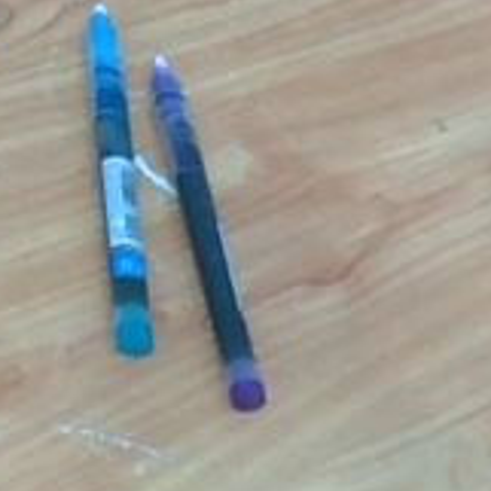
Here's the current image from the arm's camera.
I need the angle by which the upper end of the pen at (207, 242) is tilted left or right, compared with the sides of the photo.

15° left

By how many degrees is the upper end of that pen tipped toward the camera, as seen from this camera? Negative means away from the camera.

-39

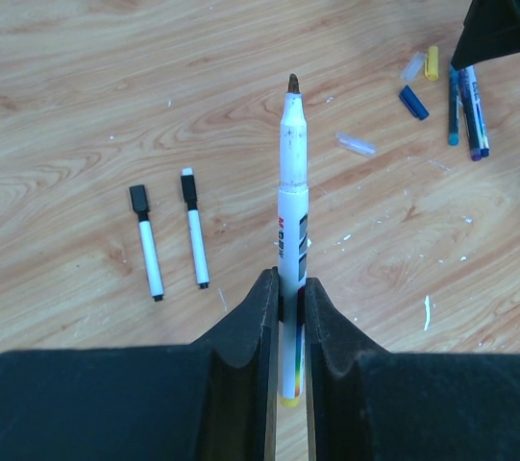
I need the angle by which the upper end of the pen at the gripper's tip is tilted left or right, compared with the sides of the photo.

0°

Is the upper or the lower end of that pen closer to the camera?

Upper

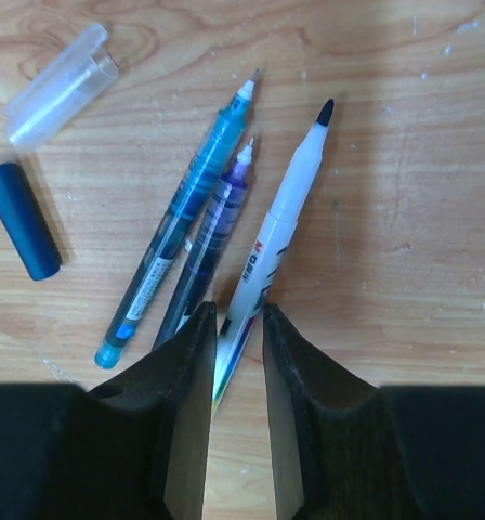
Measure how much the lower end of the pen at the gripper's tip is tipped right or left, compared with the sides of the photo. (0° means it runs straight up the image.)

22° left

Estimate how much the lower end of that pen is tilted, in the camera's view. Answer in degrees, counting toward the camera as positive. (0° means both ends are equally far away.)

-26

